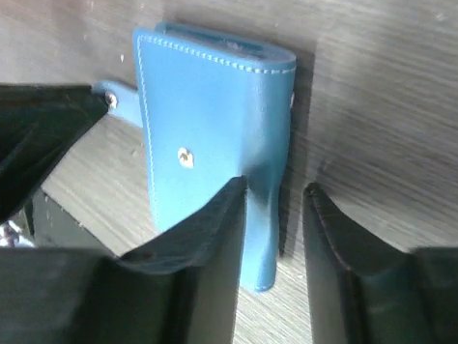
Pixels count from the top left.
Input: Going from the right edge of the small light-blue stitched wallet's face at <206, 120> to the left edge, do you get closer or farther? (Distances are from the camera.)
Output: farther
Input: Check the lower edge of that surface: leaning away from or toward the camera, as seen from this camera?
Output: away
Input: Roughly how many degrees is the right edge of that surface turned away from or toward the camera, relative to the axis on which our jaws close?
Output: 34 degrees toward
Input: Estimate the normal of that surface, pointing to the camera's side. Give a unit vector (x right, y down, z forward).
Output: (-0.65, 0.43, -0.62)
